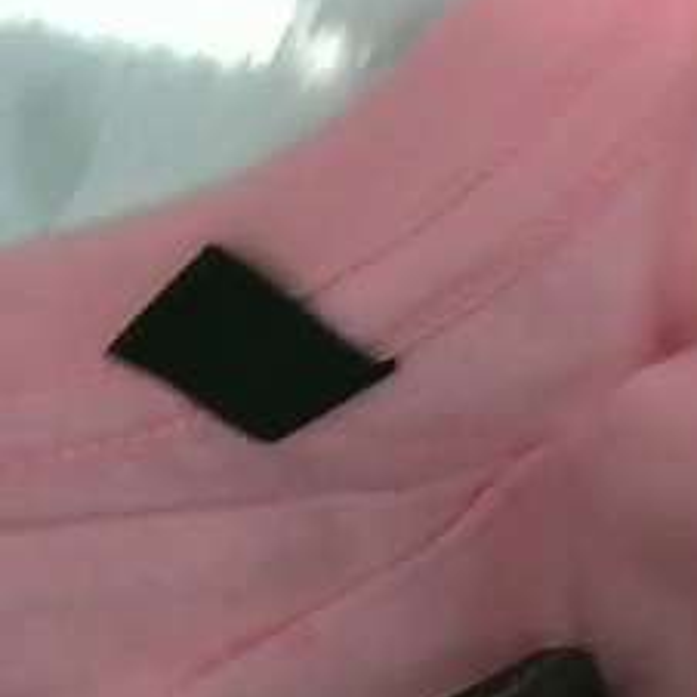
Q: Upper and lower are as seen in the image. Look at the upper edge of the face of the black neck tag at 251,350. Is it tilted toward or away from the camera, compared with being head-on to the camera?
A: toward
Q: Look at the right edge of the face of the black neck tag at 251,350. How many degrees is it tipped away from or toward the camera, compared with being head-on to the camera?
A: 12° toward
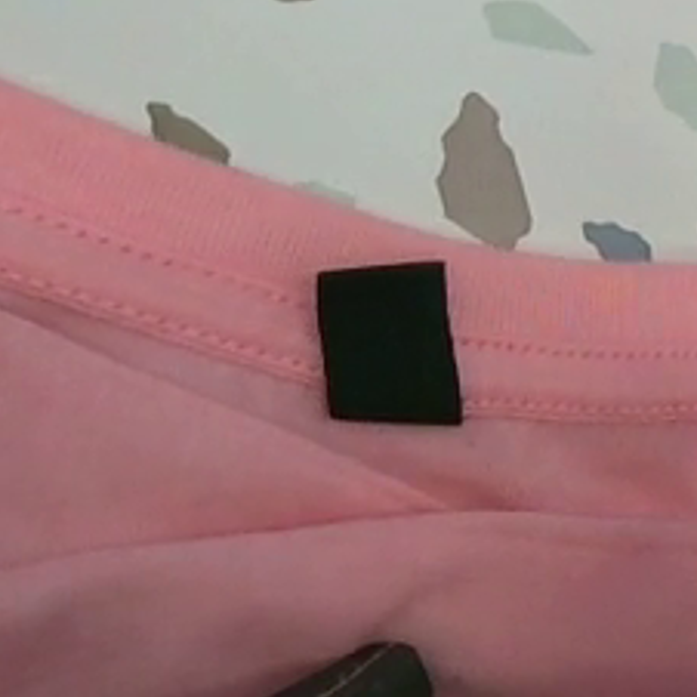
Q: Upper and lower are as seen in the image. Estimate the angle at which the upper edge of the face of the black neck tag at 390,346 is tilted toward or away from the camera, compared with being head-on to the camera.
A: 2° toward
